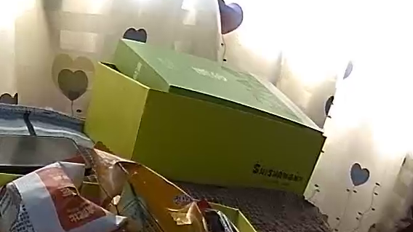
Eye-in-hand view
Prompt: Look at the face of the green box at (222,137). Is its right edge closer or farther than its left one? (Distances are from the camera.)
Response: farther

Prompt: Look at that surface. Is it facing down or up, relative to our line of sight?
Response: down

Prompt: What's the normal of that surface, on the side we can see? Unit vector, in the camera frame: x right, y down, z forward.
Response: [0.52, 0.31, -0.79]

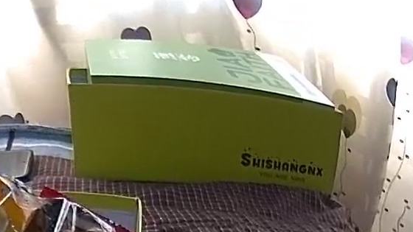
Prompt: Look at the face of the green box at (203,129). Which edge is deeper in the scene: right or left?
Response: right

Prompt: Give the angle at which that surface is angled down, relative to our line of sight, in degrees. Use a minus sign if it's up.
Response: 13

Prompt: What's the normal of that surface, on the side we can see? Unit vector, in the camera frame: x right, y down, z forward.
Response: [0.25, 0.19, -0.95]

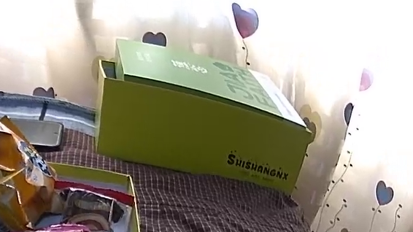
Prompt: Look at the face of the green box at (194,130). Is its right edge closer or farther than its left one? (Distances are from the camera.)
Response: farther

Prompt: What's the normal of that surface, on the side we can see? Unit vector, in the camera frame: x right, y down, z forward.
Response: [0.27, 0.27, -0.92]

